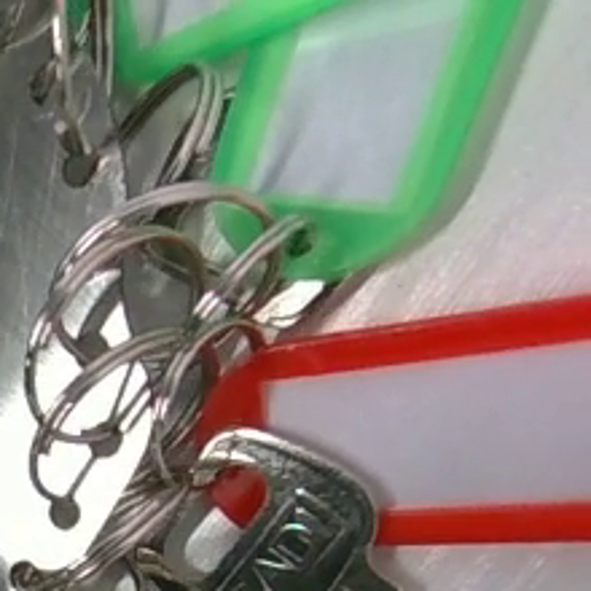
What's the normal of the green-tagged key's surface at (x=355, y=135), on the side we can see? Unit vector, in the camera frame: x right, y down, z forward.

(-0.26, -0.06, -0.96)

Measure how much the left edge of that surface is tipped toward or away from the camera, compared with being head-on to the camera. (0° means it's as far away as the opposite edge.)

14 degrees away

